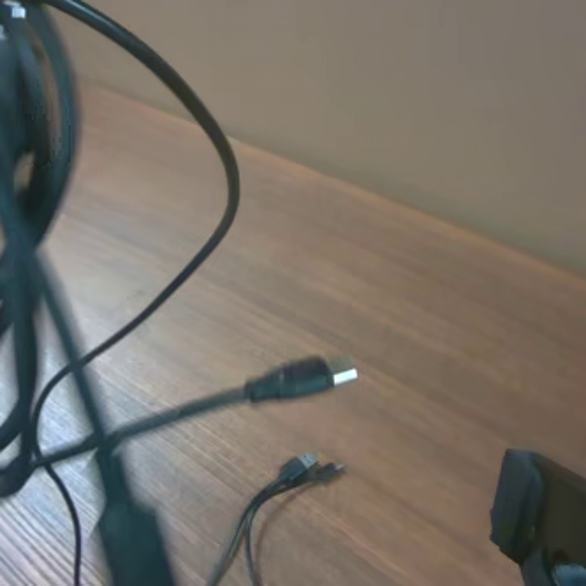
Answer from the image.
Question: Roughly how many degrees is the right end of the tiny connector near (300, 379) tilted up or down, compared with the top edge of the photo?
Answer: Up by 13 deg.

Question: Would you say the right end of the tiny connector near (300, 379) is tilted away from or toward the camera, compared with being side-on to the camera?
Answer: Away from the camera.

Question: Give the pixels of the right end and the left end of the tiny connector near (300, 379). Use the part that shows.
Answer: (355, 366) and (245, 392)

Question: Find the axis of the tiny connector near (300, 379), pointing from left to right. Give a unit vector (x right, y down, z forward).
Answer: [0.95, -0.20, 0.25]

